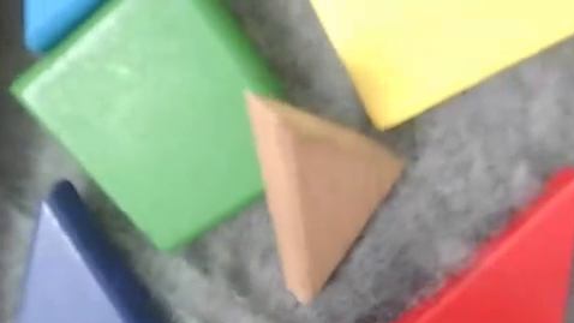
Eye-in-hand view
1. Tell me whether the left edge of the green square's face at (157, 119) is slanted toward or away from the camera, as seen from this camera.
Away from the camera.
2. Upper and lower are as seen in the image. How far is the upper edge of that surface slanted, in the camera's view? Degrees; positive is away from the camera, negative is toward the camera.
-12
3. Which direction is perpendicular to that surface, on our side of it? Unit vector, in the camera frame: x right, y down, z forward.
x=-0.13, y=0.25, z=-0.96
